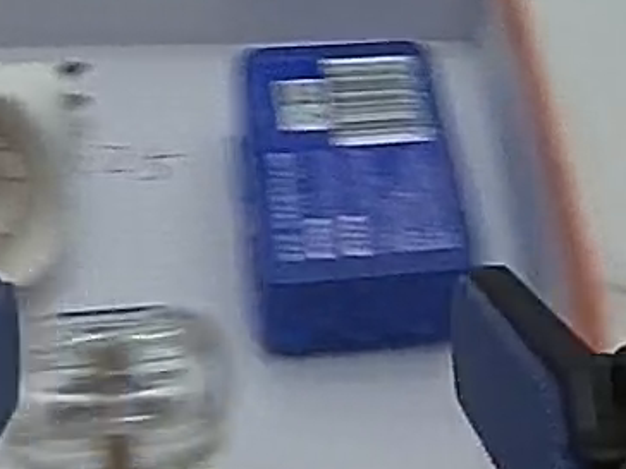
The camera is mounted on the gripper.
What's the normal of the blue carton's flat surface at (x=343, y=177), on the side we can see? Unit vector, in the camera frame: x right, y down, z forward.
[0.01, -0.63, -0.78]
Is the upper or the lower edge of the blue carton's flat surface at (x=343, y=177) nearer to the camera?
Lower.
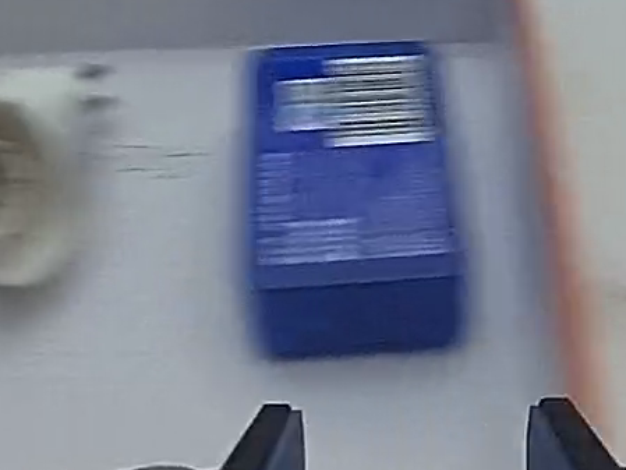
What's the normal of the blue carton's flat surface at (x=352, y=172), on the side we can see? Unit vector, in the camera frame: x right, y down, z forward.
[-0.07, -0.61, -0.79]
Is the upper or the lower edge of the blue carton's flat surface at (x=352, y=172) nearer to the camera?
Lower.
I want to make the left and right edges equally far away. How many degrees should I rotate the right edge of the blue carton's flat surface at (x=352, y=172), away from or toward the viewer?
Turn it away from the viewer by 3 degrees.
